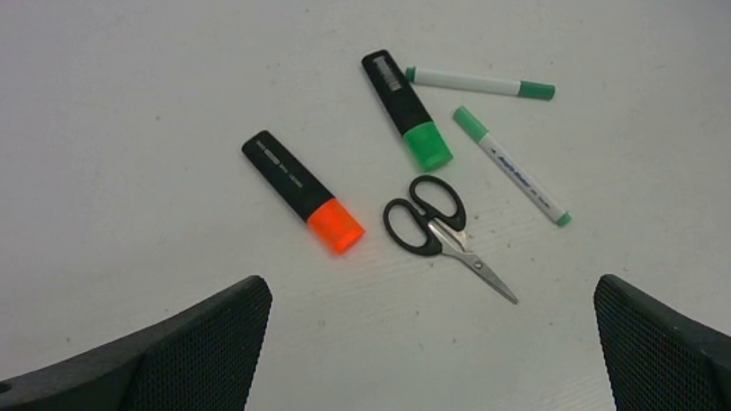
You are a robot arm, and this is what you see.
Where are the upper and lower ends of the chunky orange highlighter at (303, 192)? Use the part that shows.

(251, 138) and (352, 244)

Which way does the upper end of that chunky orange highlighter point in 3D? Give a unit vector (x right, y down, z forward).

x=-0.67, y=-0.70, z=0.26

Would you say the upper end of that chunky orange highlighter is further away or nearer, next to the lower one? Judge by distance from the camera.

Further away.

